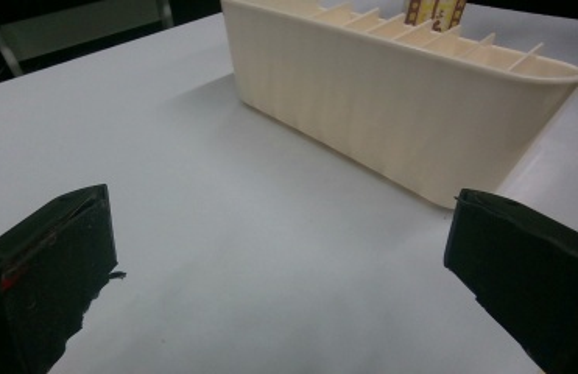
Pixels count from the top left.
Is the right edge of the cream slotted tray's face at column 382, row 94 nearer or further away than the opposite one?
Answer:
nearer
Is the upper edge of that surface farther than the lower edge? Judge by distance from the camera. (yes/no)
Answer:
no
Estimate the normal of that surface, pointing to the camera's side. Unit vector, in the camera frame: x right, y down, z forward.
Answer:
[-0.68, 0.57, -0.46]
